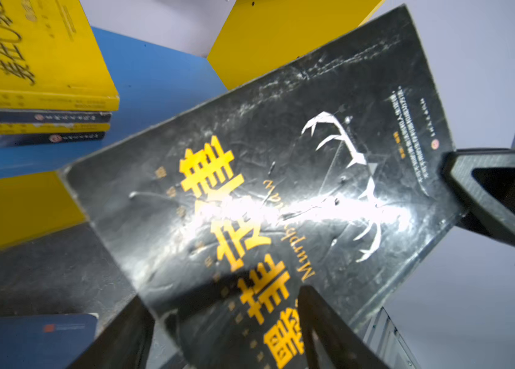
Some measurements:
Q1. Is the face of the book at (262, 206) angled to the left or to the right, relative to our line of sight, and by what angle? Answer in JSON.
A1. {"direction": "right", "degrees": 32}

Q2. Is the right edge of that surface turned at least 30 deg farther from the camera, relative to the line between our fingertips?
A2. nope

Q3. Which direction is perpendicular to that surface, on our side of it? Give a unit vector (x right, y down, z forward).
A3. [0.50, -0.03, -0.86]

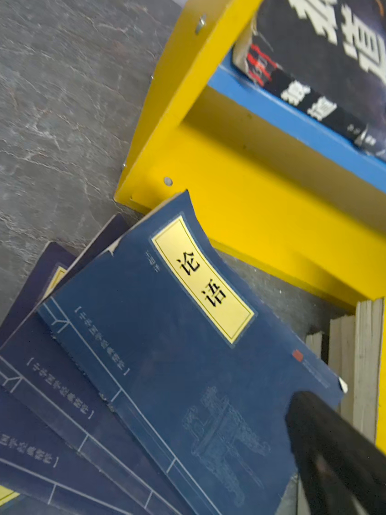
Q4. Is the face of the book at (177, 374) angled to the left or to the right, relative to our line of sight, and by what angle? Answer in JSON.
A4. {"direction": "right", "degrees": 28}

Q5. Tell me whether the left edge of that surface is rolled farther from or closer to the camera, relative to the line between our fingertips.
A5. closer

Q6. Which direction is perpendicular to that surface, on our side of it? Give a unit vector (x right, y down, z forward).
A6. [0.51, -0.31, -0.80]

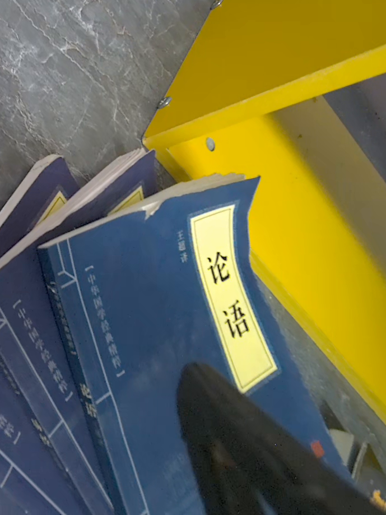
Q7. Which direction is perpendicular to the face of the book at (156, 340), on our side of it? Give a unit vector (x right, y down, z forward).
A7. [0.78, -0.02, -0.62]

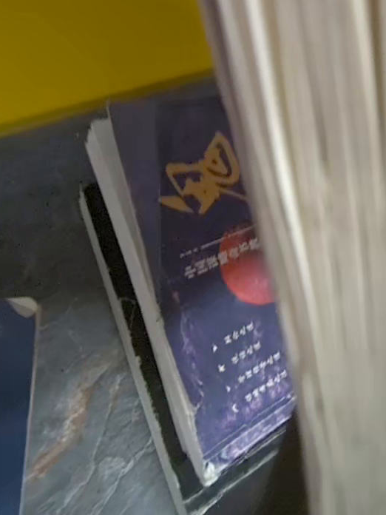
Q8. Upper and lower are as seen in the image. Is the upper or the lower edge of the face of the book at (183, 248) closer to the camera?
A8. lower

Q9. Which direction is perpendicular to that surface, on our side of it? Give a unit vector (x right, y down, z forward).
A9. [0.33, -0.17, -0.93]

